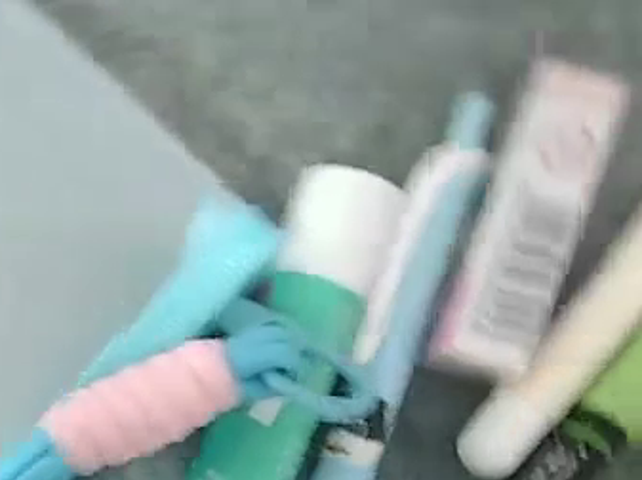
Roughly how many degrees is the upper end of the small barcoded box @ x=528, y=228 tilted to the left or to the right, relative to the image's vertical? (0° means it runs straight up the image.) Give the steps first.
Ends: upper x=584, y=64; lower x=476, y=375
Result: 19° to the right.
